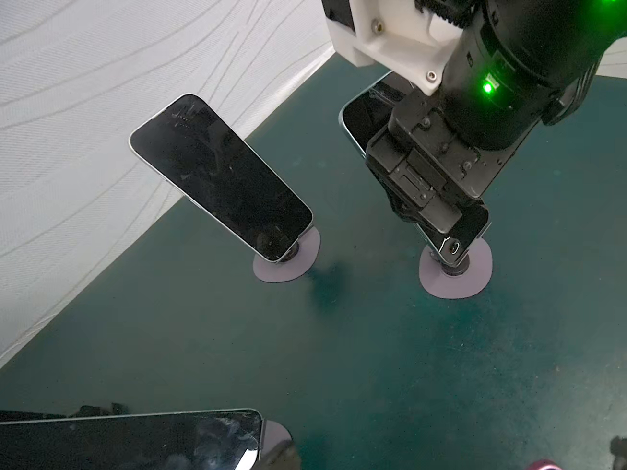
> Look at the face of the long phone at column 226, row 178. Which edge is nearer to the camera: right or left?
the left edge
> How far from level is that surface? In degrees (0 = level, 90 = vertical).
65°
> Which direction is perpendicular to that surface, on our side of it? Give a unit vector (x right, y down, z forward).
(0.40, 0.01, -0.91)
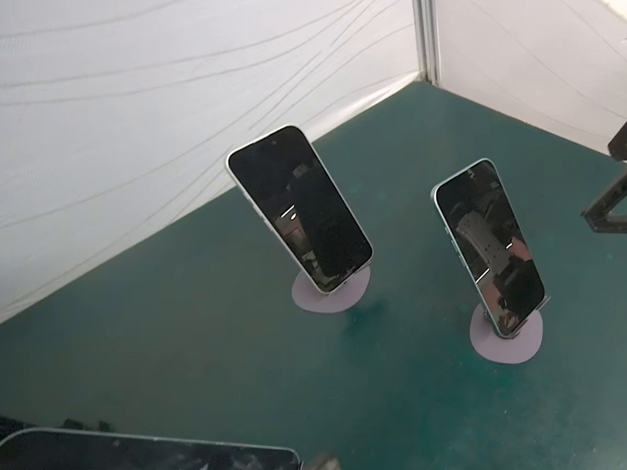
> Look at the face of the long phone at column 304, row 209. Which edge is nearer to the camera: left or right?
the left edge
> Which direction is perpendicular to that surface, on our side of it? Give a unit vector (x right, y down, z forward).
(0.42, 0.09, -0.91)
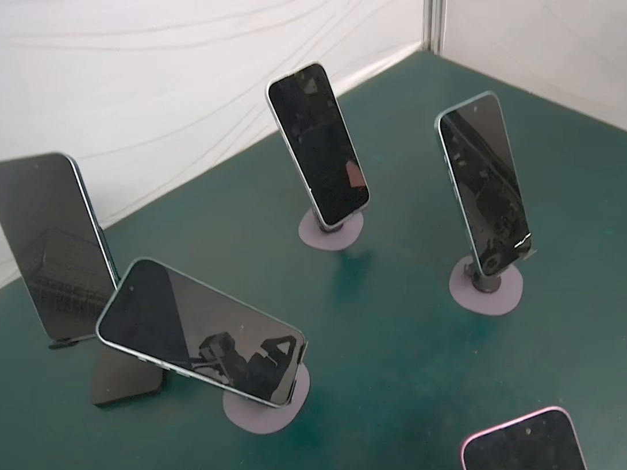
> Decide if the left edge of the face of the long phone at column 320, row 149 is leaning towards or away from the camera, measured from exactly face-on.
towards the camera
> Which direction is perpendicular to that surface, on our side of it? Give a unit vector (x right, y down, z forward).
(0.44, 0.11, -0.89)
